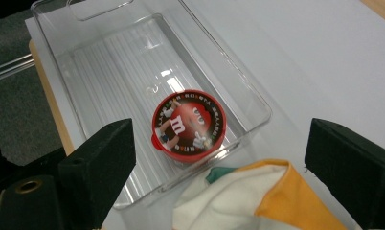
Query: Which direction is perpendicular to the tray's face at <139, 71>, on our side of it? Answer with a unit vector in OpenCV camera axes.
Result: (-0.03, -0.41, -0.91)
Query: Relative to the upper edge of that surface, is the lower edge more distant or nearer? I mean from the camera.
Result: Nearer
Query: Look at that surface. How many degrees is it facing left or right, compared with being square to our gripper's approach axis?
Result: 0°
